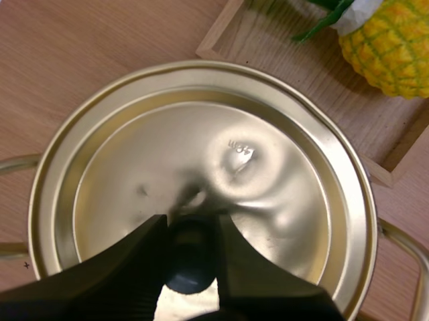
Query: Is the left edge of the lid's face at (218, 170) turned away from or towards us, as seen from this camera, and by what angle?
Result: 5° away
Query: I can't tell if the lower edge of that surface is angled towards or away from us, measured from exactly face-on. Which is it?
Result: away
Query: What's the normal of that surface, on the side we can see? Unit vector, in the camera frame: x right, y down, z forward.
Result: (-0.10, 0.12, -0.99)
